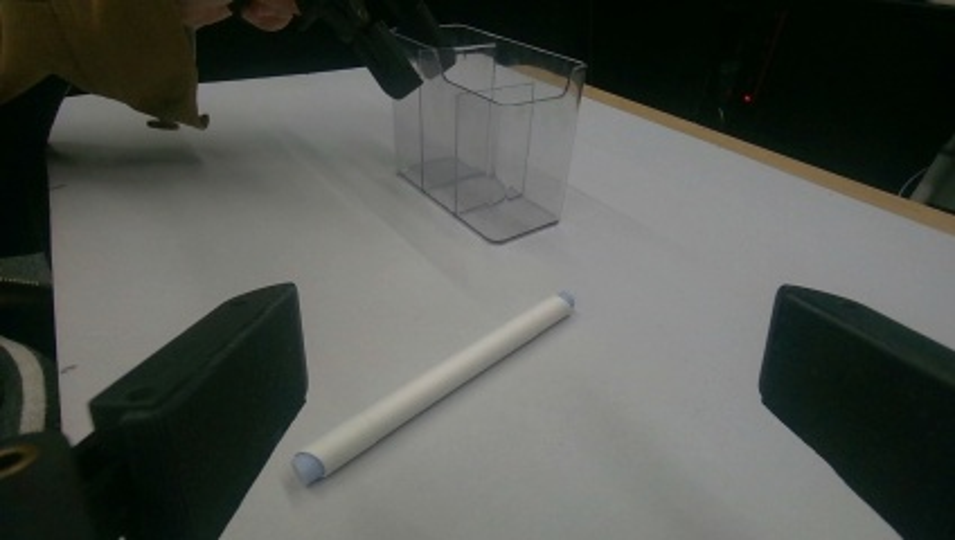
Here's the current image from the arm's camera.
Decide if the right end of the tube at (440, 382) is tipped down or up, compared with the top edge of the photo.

Up.

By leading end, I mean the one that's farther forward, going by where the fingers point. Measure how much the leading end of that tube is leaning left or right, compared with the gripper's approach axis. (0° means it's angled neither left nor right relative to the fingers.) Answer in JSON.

{"direction": "right", "degrees": 48}

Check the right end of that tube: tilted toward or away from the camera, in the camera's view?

Away.

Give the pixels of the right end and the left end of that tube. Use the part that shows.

(571, 298) and (294, 475)

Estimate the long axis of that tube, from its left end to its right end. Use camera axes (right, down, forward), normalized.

x=0.73, y=-0.37, z=0.58

